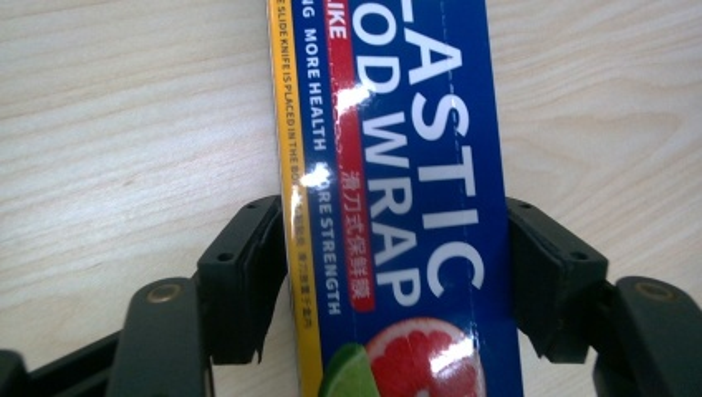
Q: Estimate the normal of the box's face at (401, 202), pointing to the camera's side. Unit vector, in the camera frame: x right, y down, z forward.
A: (0.14, -0.08, -0.99)
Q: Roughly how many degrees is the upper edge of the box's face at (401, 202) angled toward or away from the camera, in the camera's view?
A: Away by 4°
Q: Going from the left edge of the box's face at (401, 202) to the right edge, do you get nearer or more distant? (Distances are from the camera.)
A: More distant
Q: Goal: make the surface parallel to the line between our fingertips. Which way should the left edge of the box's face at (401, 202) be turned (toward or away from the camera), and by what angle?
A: Turn it away from the camera by 8°
